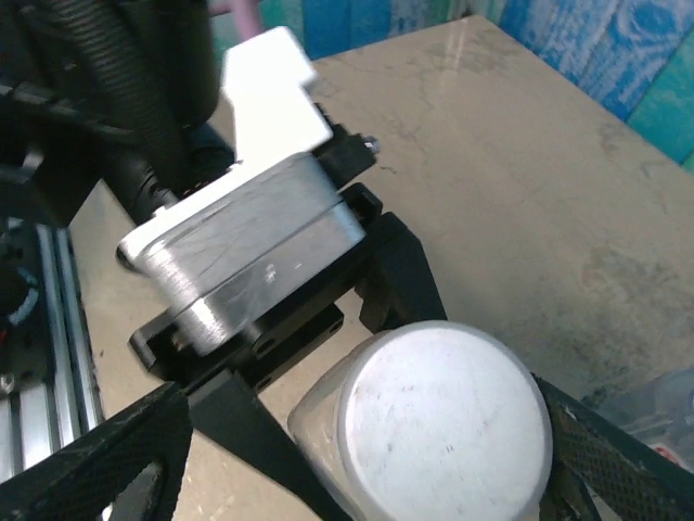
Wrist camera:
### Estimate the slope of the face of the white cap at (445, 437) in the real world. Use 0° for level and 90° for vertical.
10 deg

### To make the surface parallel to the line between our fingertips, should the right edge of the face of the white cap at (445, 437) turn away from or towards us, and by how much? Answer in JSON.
{"turn": "towards", "degrees": 2}

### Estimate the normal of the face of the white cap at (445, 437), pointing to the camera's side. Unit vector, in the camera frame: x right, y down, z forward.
[0.02, -0.39, -0.92]

